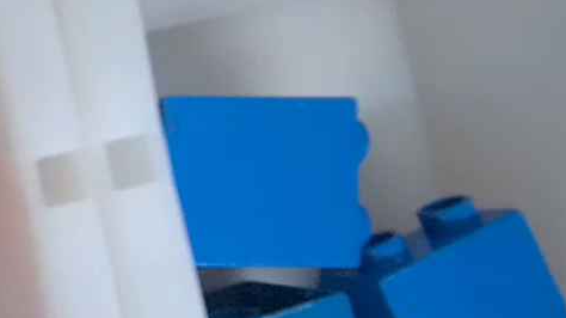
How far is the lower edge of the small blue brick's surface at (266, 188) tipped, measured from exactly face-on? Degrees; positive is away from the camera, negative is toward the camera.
5
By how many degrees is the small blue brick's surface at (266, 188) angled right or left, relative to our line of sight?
Right by 27 degrees.
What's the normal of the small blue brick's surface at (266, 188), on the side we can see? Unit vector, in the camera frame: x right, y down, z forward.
(0.46, 0.05, -0.88)
